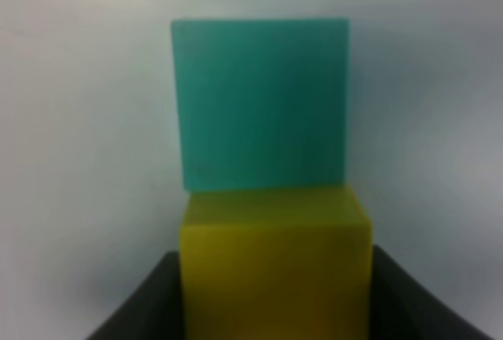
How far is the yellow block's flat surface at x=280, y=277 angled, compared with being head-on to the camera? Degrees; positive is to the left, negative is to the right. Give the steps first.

Normal (right, down, forward): (-0.01, 0.17, -0.99)
Result: -3

